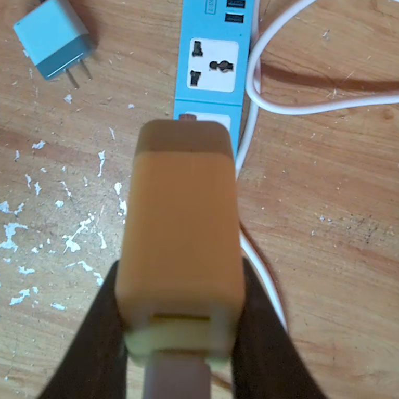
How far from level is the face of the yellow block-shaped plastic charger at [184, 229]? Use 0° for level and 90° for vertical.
51 deg
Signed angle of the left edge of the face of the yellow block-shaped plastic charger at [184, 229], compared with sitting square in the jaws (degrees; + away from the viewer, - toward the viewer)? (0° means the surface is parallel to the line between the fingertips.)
2
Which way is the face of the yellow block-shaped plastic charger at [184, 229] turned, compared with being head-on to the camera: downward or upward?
Upward
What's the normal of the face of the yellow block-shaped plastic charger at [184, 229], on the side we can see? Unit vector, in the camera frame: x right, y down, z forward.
x=0.01, y=-0.41, z=-0.91
